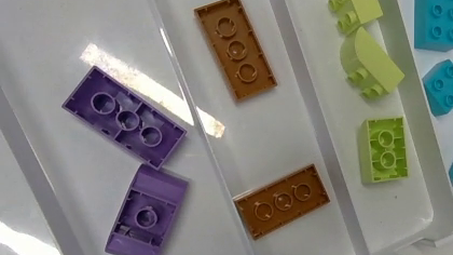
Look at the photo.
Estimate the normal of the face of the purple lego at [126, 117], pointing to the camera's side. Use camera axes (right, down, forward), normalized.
(0.07, -0.05, -1.00)
